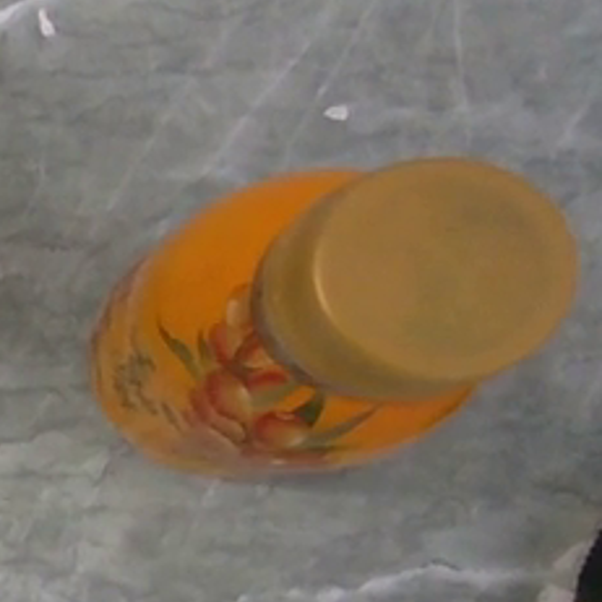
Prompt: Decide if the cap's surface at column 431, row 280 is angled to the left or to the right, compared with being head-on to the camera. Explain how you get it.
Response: Normal (right, down, forward): x=0.34, y=-0.17, z=-0.92
Result: Right

